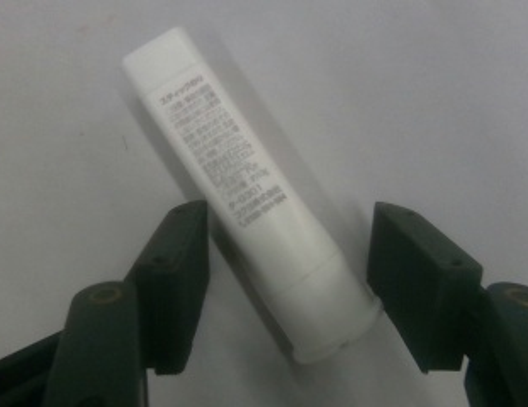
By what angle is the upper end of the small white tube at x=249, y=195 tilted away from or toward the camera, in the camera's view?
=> 8° away
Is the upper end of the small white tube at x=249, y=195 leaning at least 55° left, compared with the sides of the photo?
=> no
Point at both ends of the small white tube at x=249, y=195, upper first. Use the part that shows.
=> x=146, y=43 and x=349, y=342
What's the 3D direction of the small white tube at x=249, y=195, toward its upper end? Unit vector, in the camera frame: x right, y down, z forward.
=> x=-0.56, y=-0.82, z=0.07
